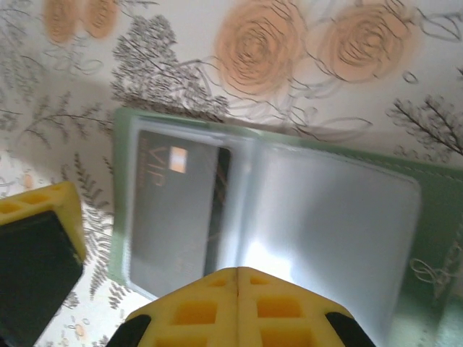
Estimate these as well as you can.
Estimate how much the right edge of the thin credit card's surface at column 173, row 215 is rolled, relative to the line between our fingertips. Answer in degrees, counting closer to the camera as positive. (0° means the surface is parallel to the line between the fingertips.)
30
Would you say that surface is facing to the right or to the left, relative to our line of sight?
left
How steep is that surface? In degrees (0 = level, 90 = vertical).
1°
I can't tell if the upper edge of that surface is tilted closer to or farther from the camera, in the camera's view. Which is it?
closer
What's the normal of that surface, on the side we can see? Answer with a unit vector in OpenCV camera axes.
(-0.51, 0.10, -0.86)
